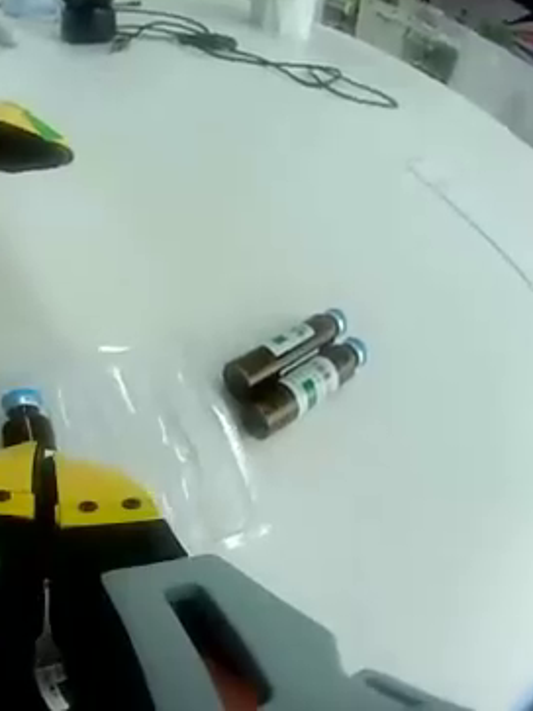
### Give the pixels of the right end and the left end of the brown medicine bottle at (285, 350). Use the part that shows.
(344, 315) and (224, 382)

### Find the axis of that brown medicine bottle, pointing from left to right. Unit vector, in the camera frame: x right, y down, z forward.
(0.76, -0.38, 0.53)

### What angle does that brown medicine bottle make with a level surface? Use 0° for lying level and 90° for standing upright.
2°

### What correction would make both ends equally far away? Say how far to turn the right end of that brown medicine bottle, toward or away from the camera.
turn it toward the camera by 36°

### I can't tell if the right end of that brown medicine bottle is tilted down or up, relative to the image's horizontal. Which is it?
up

